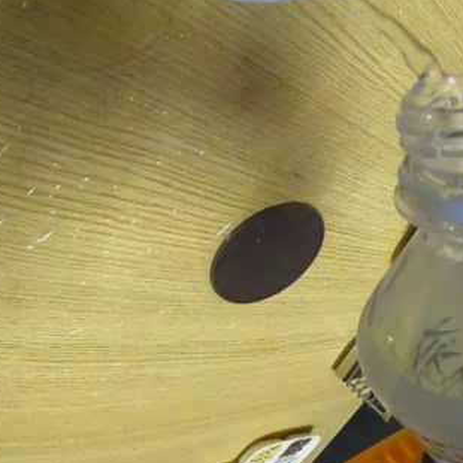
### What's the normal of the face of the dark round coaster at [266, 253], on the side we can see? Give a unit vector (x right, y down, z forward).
[0.49, 0.58, -0.65]

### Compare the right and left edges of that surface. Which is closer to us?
The left edge.

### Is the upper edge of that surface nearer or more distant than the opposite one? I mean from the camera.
Nearer.

